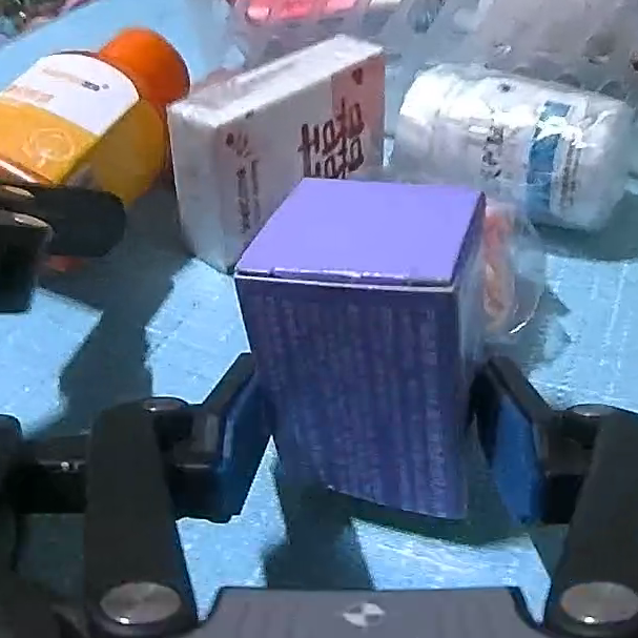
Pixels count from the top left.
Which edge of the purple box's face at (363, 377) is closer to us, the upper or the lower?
upper
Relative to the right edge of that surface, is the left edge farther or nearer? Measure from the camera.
farther
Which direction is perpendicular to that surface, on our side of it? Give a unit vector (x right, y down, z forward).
(-0.34, 0.53, -0.78)
